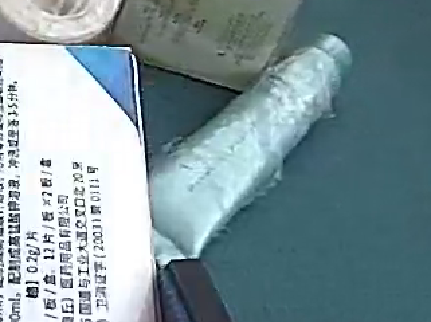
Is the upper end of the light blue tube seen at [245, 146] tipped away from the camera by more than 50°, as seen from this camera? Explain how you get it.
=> Ends: upper [343, 43]; lower [143, 246]
Axis, lower to upper (right, down, forward): x=0.59, y=-0.57, z=0.57
Result: Nope.
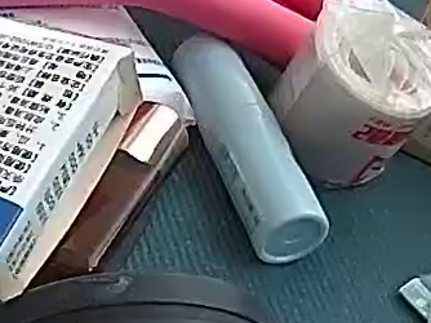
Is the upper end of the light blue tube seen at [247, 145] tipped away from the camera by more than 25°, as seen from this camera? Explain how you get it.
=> Ends: upper [194, 34]; lower [298, 258]
Axis, lower to upper (right, down, forward): x=-0.30, y=-0.72, z=0.62
Result: Yep.
